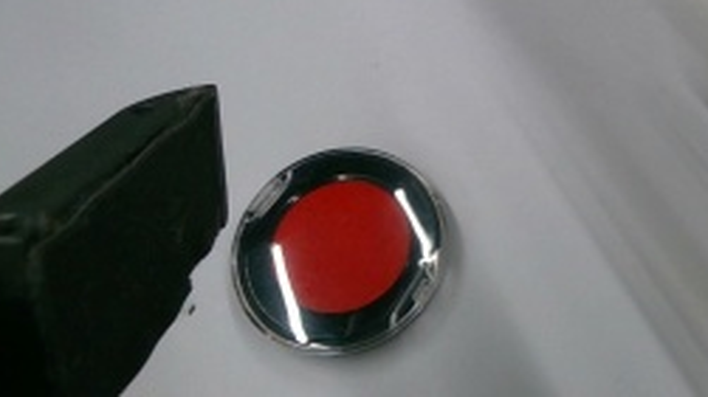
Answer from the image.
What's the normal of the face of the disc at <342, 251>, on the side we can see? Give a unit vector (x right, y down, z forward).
x=-0.15, y=-0.43, z=-0.89
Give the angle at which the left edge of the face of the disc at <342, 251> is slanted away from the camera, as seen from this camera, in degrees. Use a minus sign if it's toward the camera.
11
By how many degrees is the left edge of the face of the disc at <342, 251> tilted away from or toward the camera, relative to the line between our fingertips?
1° away
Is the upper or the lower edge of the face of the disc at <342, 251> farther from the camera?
upper
